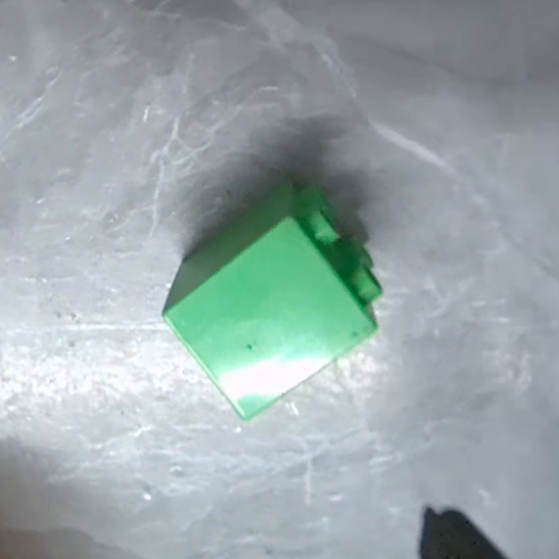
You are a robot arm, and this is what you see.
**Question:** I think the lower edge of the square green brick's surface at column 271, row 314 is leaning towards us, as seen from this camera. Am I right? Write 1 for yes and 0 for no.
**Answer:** 0

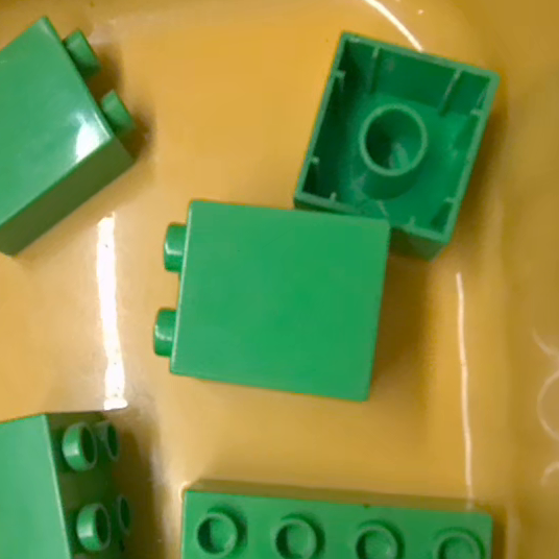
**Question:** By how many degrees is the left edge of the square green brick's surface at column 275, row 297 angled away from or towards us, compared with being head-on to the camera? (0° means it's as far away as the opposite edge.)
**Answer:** Away by 3°.

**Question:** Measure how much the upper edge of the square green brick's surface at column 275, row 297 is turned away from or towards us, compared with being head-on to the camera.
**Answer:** Away by 6°.

